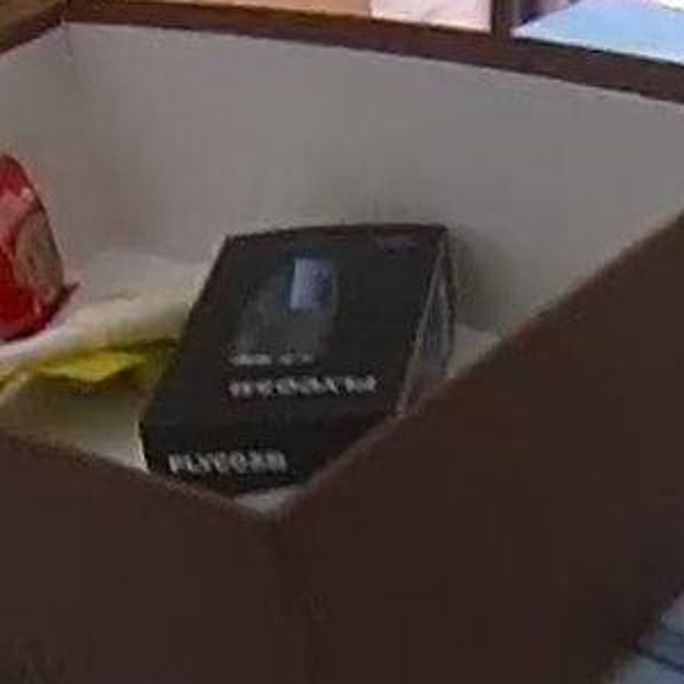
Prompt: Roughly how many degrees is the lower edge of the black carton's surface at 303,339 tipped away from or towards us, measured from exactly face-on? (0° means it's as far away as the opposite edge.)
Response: towards us by 60 degrees

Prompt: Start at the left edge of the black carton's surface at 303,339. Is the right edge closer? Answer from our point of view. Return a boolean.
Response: true

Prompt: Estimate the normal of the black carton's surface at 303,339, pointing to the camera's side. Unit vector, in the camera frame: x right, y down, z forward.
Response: [-0.12, -0.86, -0.50]

